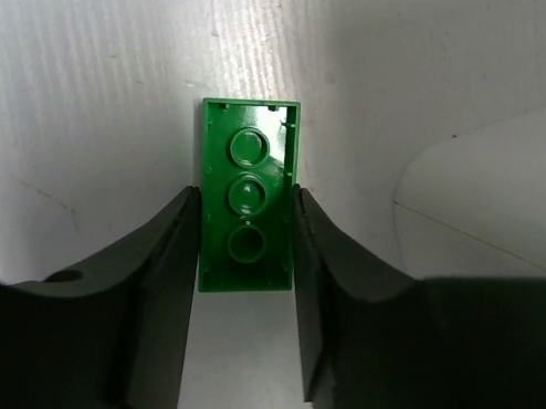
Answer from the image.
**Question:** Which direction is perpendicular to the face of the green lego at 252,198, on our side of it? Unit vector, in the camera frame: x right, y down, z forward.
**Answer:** [0.16, 0.19, -0.97]

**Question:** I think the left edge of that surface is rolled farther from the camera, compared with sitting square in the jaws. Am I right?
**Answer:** No.

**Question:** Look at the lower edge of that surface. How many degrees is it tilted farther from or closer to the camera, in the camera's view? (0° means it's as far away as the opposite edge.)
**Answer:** 10 degrees farther from the camera.

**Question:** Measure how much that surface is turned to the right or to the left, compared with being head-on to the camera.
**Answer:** 6 degrees to the right.

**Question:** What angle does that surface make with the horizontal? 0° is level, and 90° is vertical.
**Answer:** 1 degree.

